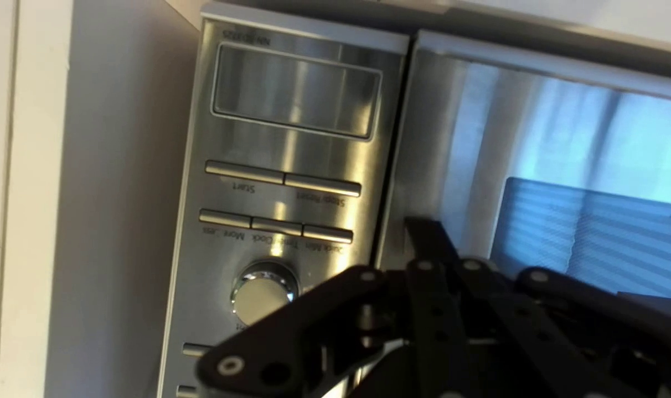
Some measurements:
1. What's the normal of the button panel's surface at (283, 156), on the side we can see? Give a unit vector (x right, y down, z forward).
[0.04, 0.11, -0.99]
